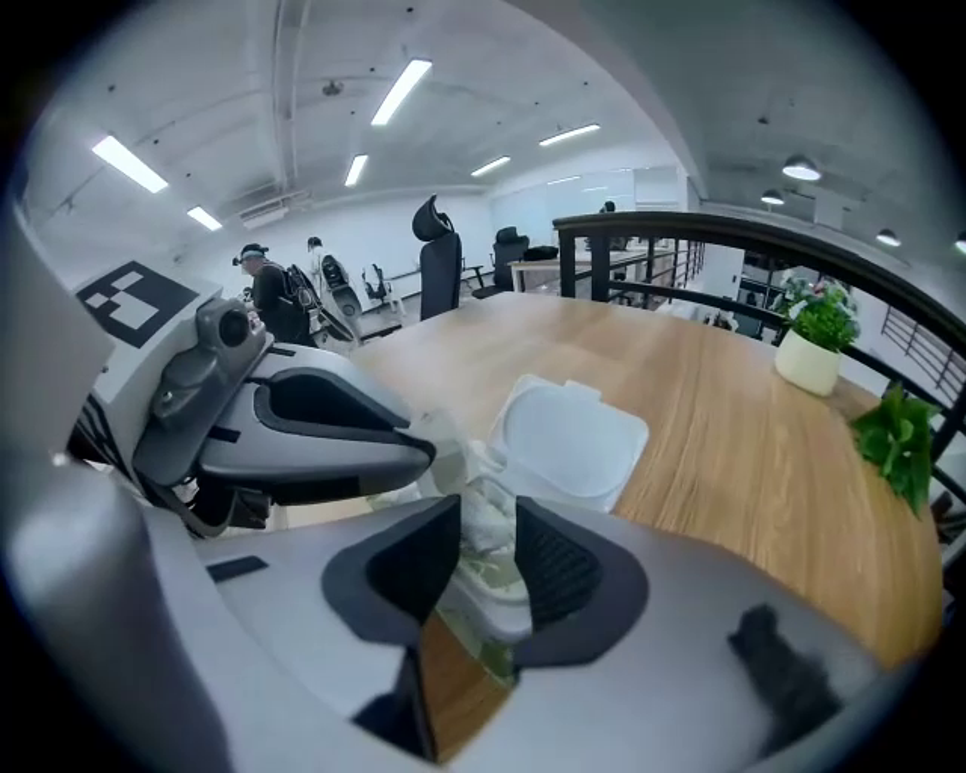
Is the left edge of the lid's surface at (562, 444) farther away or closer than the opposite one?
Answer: farther away
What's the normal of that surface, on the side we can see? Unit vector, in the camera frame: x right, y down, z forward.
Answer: [-0.59, -0.30, -0.75]
